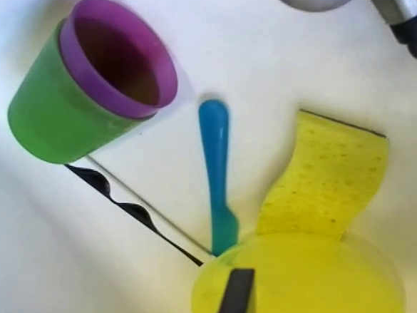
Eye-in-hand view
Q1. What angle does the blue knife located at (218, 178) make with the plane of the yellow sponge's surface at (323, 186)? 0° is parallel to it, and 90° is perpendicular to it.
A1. 2°

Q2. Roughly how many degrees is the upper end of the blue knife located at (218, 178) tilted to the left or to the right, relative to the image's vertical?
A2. 5° to the left

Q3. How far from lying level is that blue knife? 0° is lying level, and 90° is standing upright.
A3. 3°

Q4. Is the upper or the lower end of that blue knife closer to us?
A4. the upper end

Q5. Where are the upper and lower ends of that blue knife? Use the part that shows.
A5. (211, 98) and (225, 255)

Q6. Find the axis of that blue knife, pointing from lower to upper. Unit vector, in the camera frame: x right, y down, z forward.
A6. (-0.07, -0.88, -0.47)

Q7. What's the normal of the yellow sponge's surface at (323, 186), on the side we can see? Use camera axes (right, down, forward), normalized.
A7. (-0.24, 0.44, -0.86)

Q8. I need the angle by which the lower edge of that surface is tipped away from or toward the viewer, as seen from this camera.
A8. 29° away from the viewer

